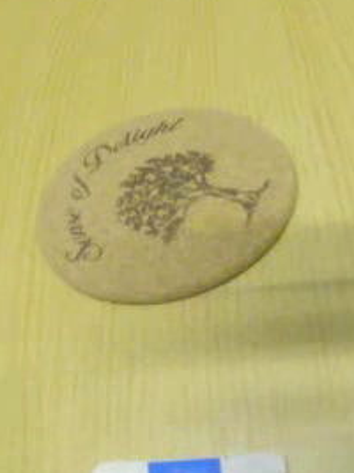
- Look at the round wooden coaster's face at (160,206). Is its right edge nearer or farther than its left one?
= nearer
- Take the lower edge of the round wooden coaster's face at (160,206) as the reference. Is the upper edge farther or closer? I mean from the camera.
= farther
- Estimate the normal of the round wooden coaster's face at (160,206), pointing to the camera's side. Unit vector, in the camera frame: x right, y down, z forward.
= x=-0.23, y=-0.56, z=-0.79
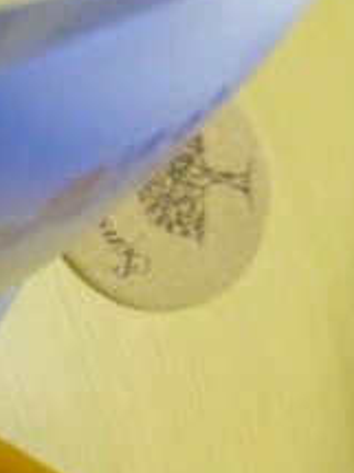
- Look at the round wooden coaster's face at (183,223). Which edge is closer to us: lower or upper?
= lower
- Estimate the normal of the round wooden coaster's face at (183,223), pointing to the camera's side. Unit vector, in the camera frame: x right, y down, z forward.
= x=0.58, y=-0.12, z=-0.81
